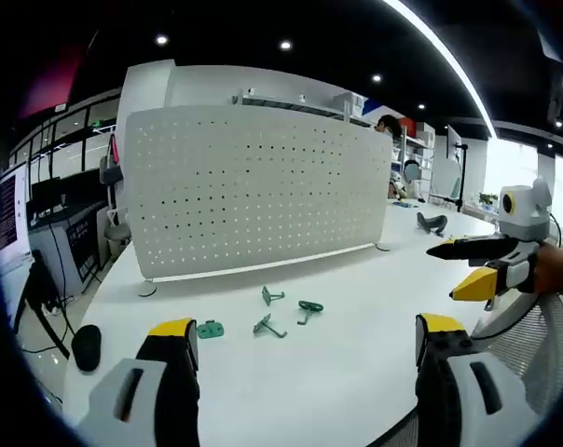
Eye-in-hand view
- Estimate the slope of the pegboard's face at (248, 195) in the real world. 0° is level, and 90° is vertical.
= 90°
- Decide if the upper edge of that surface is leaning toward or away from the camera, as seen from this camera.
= toward
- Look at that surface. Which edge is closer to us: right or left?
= left
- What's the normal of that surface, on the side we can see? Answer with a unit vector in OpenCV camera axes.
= x=0.37, y=0.29, z=-0.88
